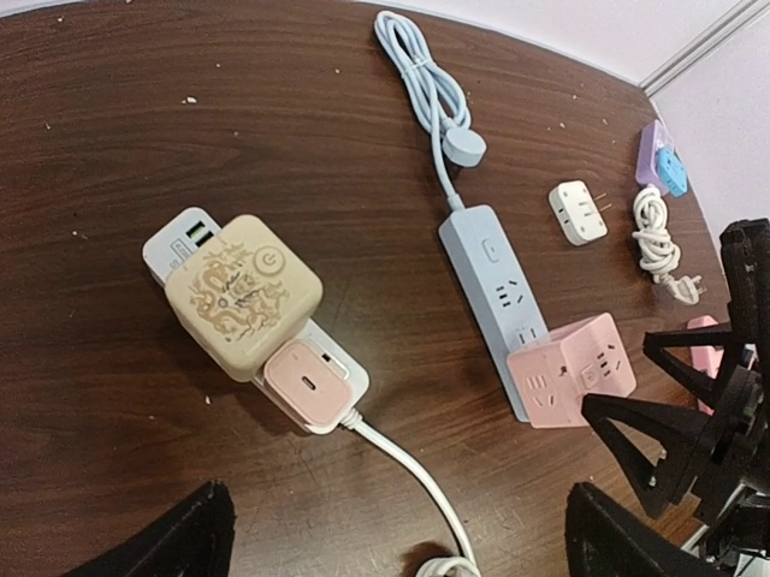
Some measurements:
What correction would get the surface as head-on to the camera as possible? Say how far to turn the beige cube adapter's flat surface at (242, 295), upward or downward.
turn it downward by 17°
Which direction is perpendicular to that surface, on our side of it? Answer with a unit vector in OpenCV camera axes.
x=0.33, y=-0.31, z=-0.89
